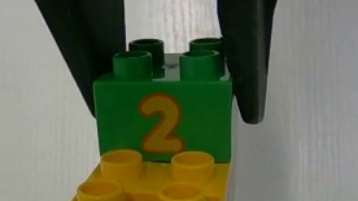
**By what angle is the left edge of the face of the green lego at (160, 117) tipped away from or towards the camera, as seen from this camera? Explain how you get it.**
Normal (right, down, forward): (-0.11, 0.21, -0.97)
Result: away by 9°

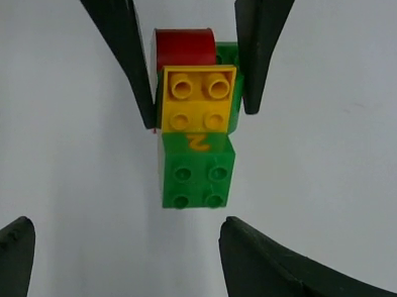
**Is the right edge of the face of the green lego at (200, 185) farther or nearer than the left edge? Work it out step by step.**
Normal (right, down, forward): (0.16, 0.43, -0.89)
Result: farther

